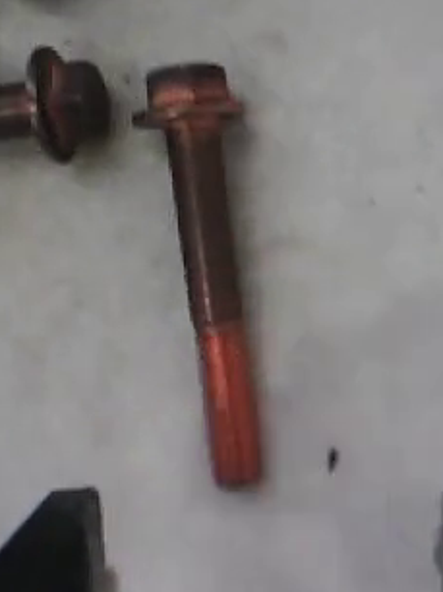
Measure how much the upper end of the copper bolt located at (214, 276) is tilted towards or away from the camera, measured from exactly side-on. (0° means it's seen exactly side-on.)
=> 5 deg towards
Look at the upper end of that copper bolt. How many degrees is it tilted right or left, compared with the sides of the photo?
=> 7 deg left
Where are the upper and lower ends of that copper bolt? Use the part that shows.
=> (186, 64) and (241, 488)
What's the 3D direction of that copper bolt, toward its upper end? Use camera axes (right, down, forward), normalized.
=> [-0.13, -0.99, -0.11]
